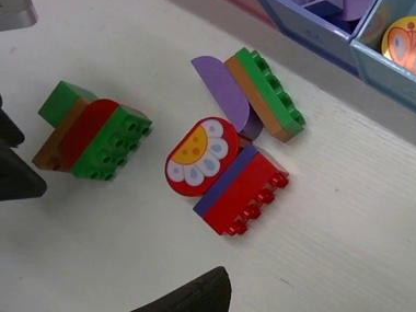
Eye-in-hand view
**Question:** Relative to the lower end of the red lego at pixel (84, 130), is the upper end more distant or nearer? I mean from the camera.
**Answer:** nearer

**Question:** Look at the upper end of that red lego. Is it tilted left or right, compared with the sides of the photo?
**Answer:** right

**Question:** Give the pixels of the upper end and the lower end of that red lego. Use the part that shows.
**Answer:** (108, 97) and (60, 165)

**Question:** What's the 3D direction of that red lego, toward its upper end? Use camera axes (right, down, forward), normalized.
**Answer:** [0.59, -0.79, -0.17]

